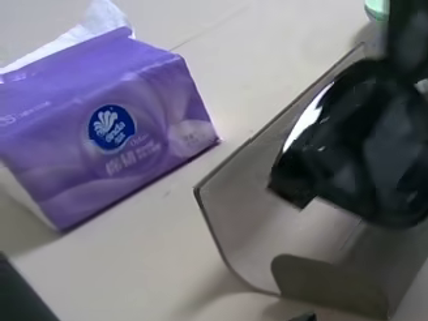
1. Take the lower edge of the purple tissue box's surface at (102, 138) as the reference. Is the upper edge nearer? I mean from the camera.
Yes
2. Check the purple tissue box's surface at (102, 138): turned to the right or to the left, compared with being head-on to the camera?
Right
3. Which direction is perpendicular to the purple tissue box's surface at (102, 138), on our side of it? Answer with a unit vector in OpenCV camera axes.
(0.53, 0.17, -0.83)
